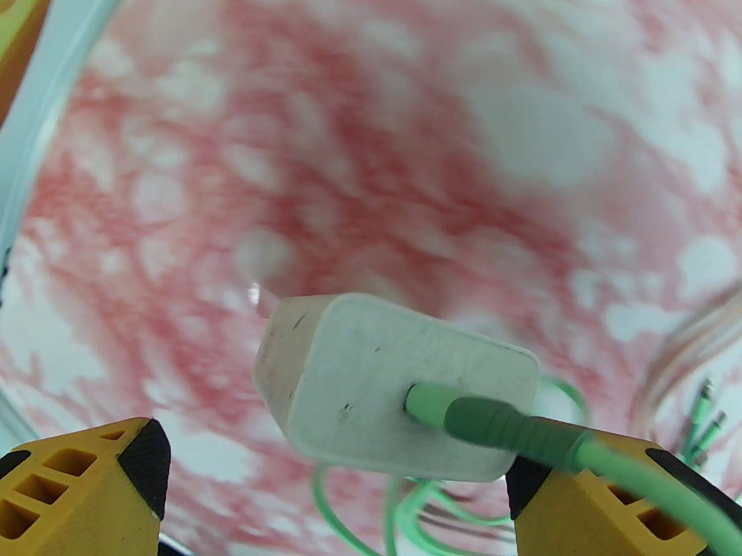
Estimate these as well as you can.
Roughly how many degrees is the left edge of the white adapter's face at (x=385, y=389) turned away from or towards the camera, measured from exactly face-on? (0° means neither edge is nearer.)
towards the camera by 22 degrees
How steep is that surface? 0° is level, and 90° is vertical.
28 degrees
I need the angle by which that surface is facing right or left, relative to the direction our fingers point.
right by 13 degrees
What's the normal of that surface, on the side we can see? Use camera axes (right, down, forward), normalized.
(0.33, 0.05, -0.94)
